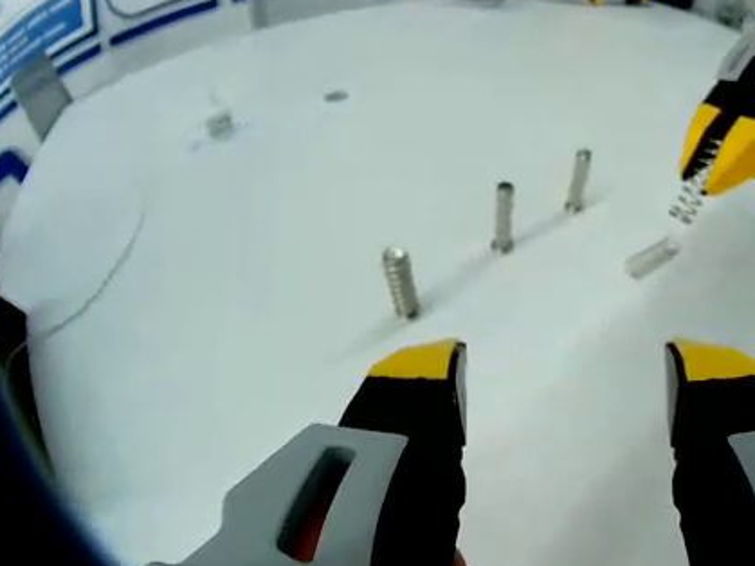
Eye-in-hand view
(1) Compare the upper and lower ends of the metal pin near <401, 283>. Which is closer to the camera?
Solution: the upper end
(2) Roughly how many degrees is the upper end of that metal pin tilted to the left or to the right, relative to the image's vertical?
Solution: 15° to the left
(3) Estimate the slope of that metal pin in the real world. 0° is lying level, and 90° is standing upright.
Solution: 88°
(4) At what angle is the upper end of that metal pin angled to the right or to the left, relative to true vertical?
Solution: 1° to the left
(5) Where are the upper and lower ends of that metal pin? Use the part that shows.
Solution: <392, 247> and <411, 318>
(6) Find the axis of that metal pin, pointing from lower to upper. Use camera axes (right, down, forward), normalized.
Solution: (-0.19, -0.64, -0.75)
